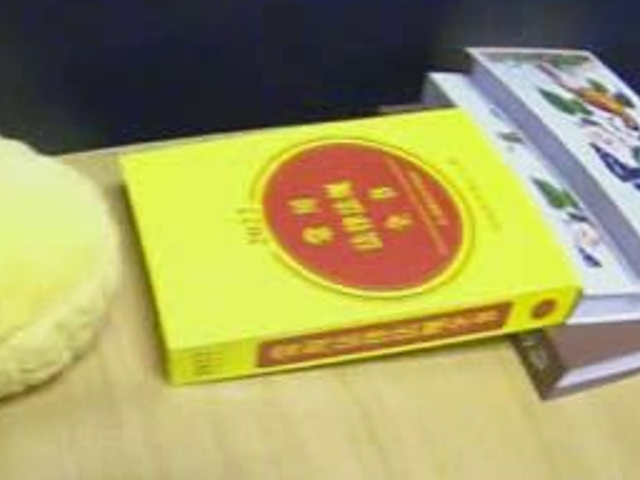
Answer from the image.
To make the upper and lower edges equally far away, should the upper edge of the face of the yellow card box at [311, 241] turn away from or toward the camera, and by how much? Turn it toward the camera by 43 degrees.
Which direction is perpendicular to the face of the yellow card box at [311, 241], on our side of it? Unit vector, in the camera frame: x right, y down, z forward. [0.08, -0.68, -0.73]
